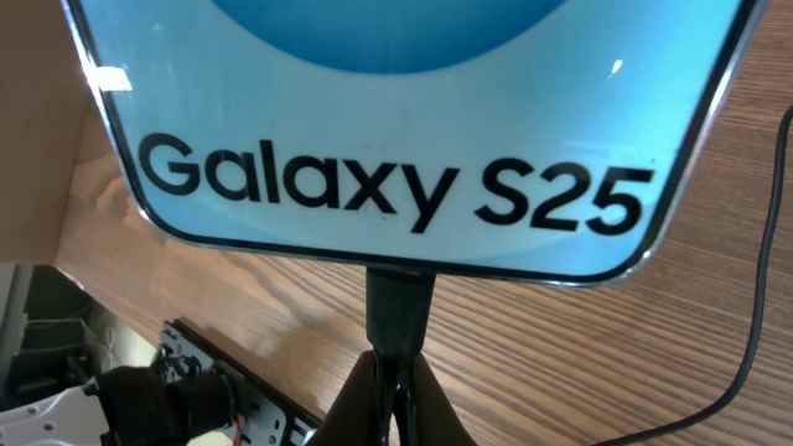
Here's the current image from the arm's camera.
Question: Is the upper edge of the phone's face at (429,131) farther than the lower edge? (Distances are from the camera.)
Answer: no

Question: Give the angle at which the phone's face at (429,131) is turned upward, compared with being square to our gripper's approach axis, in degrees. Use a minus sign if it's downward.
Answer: -1

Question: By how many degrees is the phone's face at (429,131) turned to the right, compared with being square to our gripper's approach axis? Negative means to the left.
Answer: -9

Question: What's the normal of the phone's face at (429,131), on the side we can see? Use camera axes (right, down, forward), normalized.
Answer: [-0.15, 0.43, -0.89]

